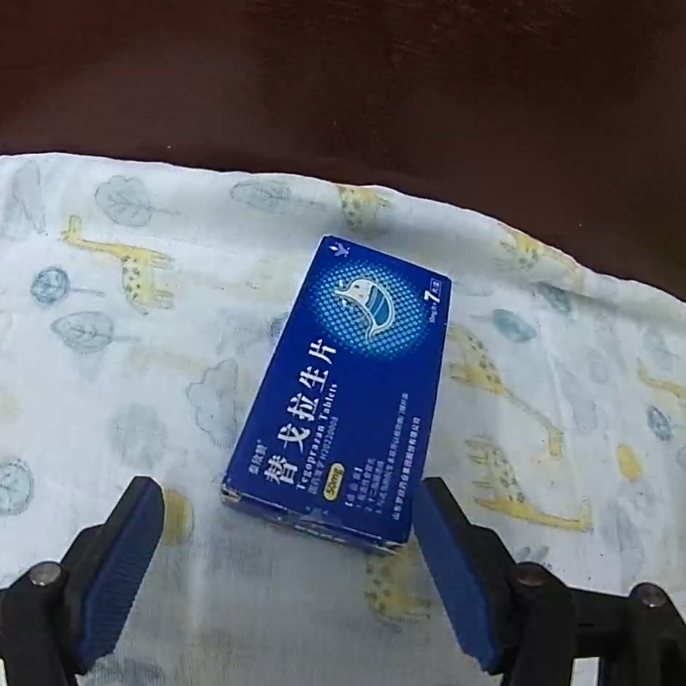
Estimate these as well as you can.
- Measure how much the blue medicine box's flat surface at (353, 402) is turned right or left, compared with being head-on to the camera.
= right by 14 degrees
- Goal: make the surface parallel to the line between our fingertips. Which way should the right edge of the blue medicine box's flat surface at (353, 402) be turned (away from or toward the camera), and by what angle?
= turn it toward the camera by 5 degrees
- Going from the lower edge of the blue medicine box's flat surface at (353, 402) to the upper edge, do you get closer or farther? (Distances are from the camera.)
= farther
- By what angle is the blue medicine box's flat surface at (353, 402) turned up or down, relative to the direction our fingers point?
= up by 45 degrees
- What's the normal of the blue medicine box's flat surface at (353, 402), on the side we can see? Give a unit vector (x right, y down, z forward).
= [0.19, -0.55, -0.81]
